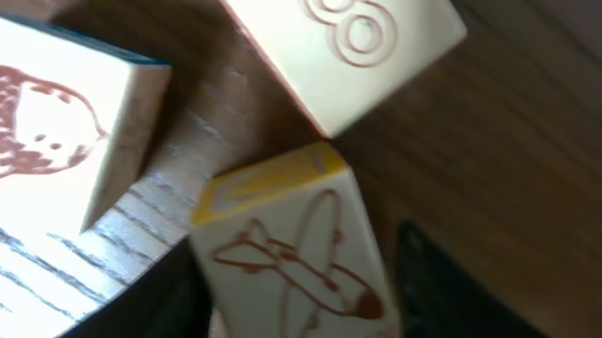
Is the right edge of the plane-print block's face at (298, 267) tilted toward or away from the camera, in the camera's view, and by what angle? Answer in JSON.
{"direction": "away", "degrees": 4}
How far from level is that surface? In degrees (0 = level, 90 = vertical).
5 degrees
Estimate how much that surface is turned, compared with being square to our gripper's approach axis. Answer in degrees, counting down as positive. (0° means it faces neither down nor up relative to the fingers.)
-24
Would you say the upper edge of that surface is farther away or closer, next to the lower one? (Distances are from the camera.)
closer
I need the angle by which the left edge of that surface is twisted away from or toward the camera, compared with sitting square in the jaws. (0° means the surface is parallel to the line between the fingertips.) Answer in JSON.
{"direction": "toward", "degrees": 4}
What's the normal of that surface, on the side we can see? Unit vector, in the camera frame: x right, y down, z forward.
(0.07, 0.16, -0.98)
